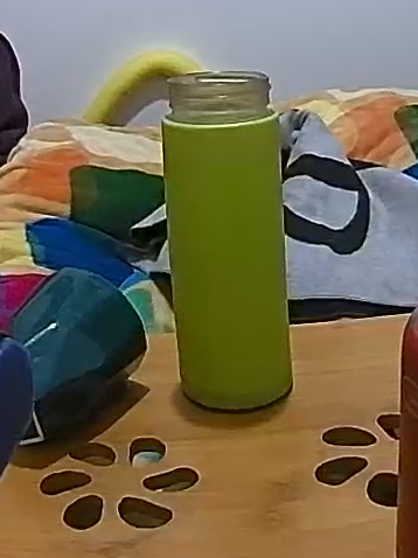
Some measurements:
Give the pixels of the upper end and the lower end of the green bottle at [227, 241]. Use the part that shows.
[227, 72] and [231, 410]

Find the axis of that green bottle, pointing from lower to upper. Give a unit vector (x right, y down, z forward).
(-0.02, -0.92, -0.39)

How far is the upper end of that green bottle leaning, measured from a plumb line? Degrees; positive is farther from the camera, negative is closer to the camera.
1

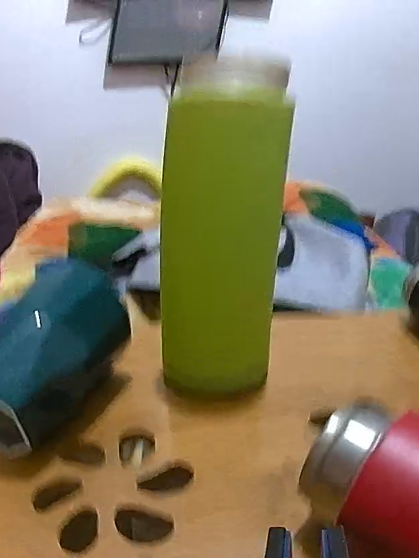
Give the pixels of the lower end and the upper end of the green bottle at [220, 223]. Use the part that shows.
[219, 394] and [233, 57]

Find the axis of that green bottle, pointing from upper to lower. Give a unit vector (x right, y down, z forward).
(0.01, 0.94, 0.33)

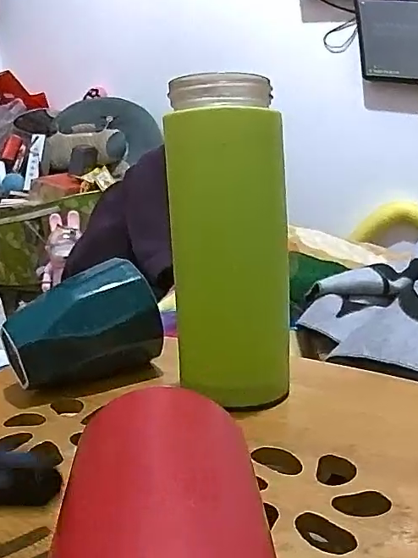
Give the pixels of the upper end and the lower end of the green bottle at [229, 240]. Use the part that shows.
[218, 72] and [234, 411]

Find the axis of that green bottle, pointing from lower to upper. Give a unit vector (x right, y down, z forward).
(-0.04, -0.98, -0.19)

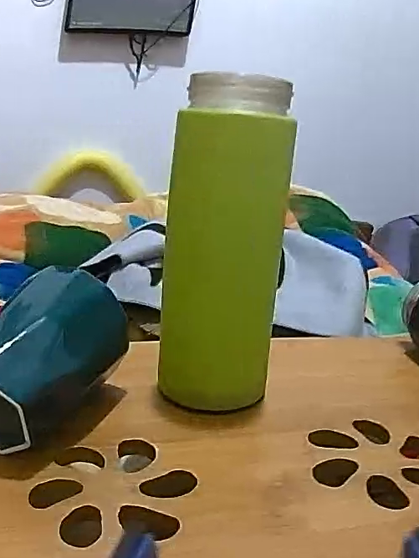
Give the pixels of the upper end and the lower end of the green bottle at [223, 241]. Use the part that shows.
[243, 74] and [209, 410]

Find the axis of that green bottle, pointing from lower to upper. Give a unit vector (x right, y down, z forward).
(0.07, -0.95, -0.29)

